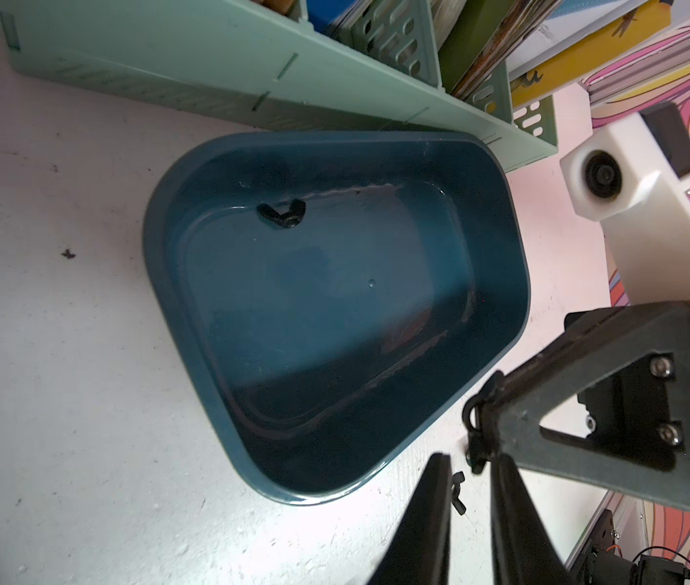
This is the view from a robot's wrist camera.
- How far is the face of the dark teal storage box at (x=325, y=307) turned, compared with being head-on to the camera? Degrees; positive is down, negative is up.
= -2
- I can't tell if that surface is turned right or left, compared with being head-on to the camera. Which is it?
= Right
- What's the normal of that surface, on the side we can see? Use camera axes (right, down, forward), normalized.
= (0.47, -0.06, -0.88)
